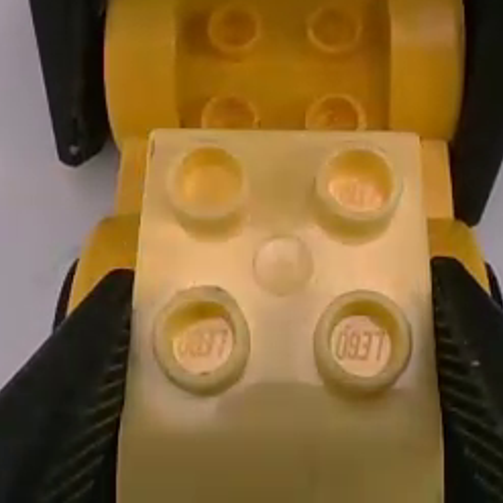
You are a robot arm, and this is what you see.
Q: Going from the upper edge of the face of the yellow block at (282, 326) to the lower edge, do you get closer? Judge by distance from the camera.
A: yes
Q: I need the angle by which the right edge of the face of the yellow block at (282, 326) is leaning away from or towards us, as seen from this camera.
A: 2 degrees towards us
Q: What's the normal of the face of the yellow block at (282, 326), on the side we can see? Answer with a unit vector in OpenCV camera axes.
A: (-0.06, -0.25, -0.97)
